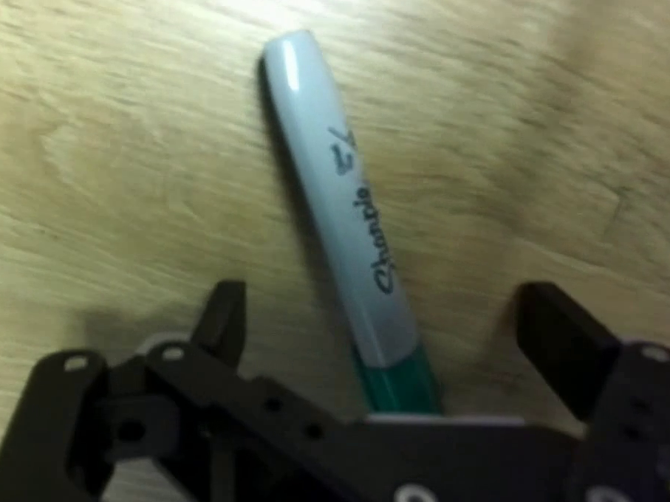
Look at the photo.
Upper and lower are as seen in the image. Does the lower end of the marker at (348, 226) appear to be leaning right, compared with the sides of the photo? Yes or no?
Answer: Yes
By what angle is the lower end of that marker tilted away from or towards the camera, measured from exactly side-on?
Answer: Away from the camera by 19°
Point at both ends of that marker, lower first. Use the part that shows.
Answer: (414, 419) and (284, 35)
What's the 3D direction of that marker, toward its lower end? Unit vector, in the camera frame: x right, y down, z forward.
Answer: [0.31, 0.90, 0.32]
